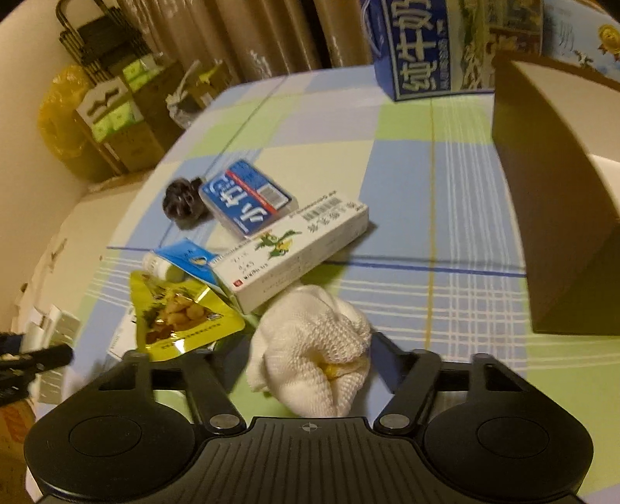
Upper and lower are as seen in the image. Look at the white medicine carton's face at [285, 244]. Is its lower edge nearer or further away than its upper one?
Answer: Nearer
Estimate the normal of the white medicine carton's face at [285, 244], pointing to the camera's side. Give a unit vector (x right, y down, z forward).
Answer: (-0.07, -0.71, -0.70)
